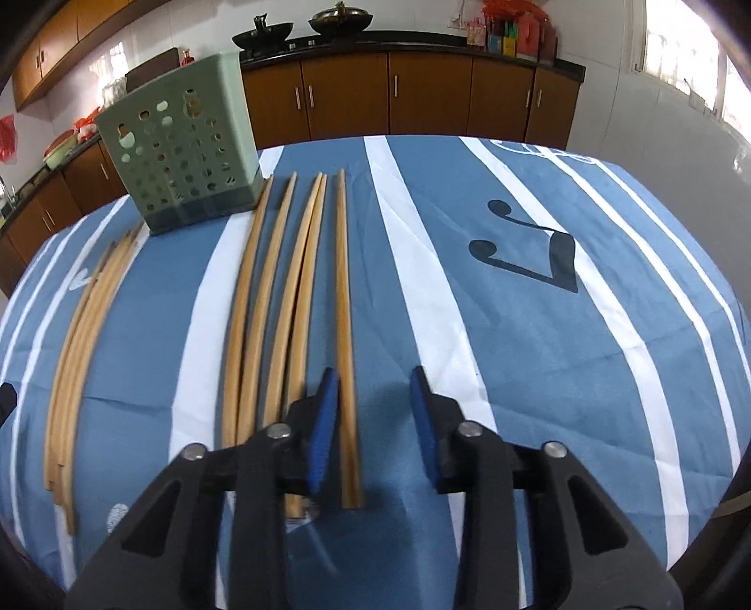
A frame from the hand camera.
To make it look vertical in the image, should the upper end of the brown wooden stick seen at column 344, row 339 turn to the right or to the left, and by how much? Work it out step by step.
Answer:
Ends: upper column 341, row 169; lower column 355, row 508
Result: turn it right by 2 degrees
